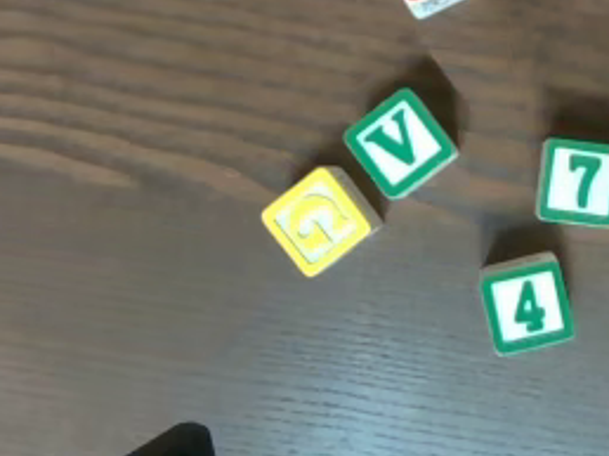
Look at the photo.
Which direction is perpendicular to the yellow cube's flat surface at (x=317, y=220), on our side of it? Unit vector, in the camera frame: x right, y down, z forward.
(-0.23, 0.09, -0.97)

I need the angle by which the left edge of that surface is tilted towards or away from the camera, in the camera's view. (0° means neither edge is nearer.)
away by 12°

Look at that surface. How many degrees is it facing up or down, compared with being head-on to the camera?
down by 5°

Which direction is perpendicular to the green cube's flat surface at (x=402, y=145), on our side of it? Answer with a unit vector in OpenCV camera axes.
(-0.26, 0.07, -0.96)

